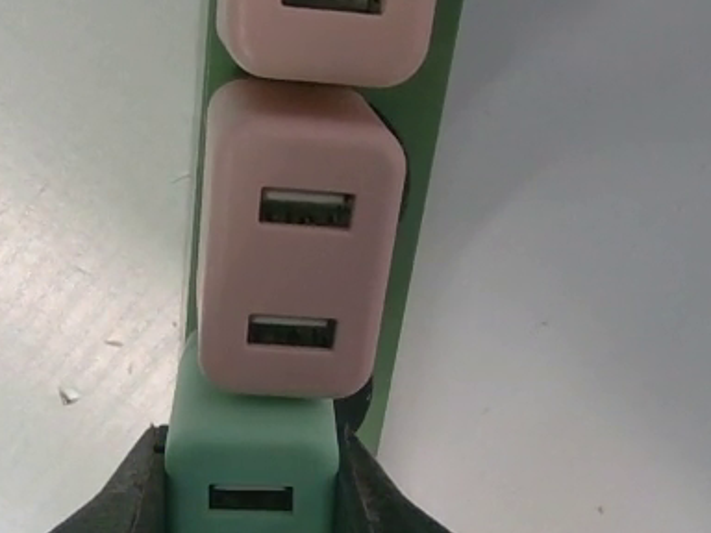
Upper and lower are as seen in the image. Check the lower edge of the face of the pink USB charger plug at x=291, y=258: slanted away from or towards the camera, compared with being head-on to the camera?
Away from the camera
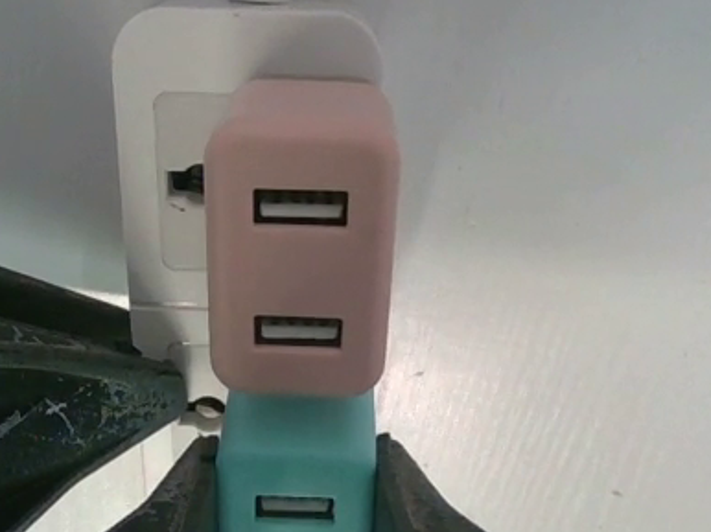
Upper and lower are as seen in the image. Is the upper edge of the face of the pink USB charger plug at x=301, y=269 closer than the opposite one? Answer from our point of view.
Yep
